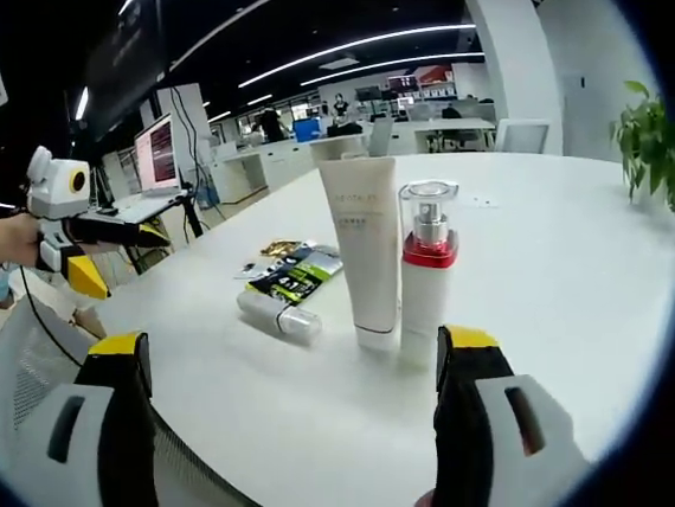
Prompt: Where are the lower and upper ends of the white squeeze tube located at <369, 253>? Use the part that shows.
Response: <377, 351> and <353, 156>

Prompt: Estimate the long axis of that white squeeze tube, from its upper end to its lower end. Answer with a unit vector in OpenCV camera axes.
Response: (0.17, 0.87, 0.46)

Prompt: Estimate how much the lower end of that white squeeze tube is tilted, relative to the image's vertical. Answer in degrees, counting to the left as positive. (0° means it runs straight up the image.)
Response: -7

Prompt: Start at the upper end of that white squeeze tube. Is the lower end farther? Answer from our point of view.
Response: Yes.

